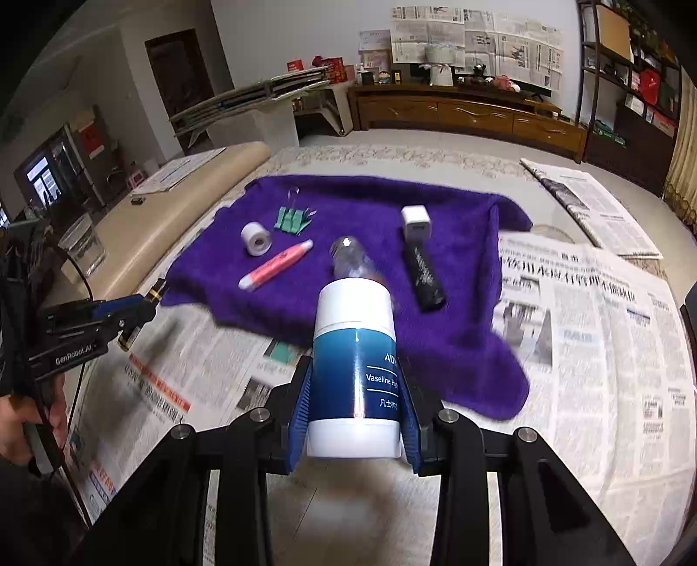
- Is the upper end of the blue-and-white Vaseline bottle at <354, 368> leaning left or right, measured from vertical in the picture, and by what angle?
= Left by 1°
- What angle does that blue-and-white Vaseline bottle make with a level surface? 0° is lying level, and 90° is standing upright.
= 6°
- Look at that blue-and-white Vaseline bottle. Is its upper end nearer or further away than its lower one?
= Further away
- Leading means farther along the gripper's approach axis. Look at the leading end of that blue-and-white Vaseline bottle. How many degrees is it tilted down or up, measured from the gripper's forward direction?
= Up by 43°
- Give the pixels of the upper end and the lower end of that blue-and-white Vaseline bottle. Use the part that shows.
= <352, 277> and <356, 459>
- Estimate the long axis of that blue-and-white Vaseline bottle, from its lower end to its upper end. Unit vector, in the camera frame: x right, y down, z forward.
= (-0.01, -0.82, 0.58)
